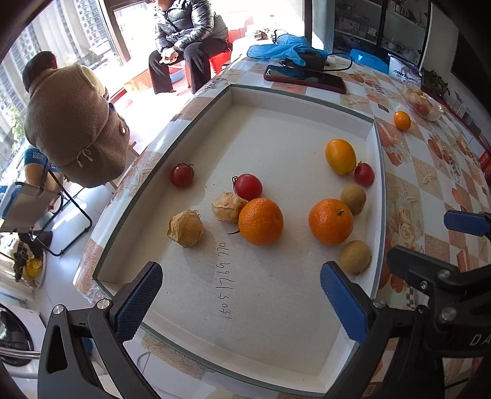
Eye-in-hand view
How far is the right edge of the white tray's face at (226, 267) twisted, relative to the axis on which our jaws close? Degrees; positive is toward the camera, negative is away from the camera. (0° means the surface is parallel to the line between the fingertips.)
5
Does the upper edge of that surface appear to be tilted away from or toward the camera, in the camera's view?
Away
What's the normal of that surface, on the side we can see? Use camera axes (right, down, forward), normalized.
[-0.06, -0.50, -0.86]
